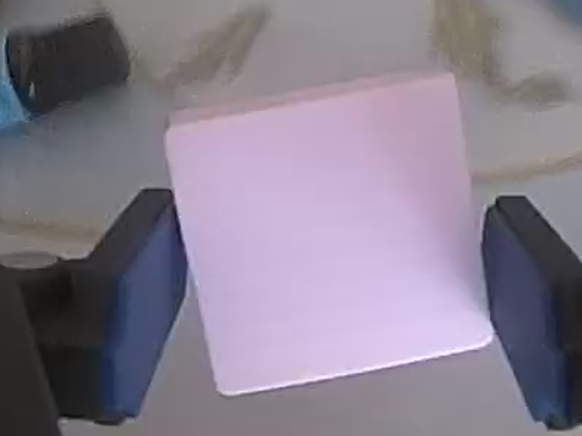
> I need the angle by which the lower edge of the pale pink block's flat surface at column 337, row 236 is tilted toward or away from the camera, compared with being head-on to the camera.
4 deg away
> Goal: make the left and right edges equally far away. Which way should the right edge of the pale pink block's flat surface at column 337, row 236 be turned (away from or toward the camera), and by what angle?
Turn it 4 deg toward the camera
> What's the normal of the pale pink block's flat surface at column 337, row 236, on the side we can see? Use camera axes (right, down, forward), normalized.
[0.03, 0.05, -1.00]
